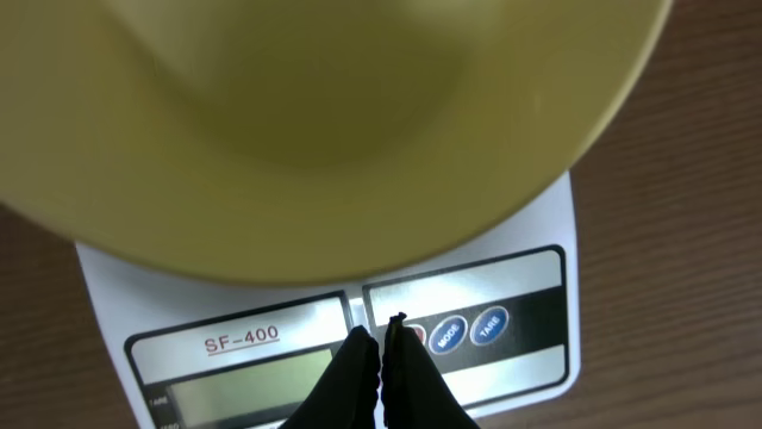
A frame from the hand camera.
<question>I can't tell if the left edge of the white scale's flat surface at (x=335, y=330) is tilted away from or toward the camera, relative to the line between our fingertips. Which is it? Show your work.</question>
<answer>Normal (right, down, forward): (0.13, 0.23, -0.97)
Line between the fingertips: (1.00, 0.01, -0.01)
Result: toward the camera</answer>
